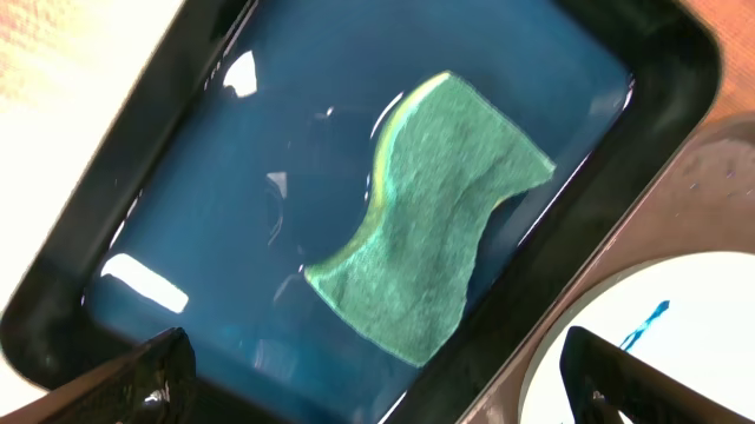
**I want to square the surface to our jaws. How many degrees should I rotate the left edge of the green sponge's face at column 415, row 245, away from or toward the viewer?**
turn it away from the viewer by 3 degrees

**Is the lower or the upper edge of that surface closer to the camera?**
upper

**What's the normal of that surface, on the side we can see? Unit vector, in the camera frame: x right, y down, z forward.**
[0.05, 0.18, -0.98]

